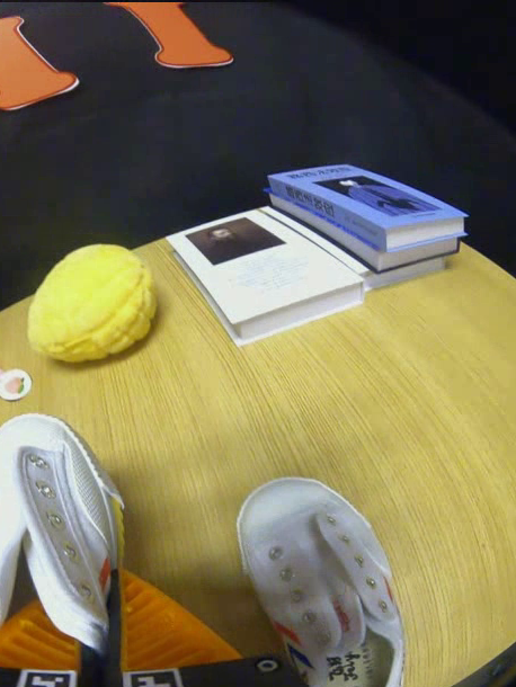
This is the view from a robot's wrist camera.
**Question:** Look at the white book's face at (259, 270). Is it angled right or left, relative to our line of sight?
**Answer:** left

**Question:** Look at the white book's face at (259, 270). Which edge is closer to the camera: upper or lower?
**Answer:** the lower edge

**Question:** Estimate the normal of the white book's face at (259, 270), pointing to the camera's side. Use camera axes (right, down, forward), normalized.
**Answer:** (-0.13, -0.71, -0.70)

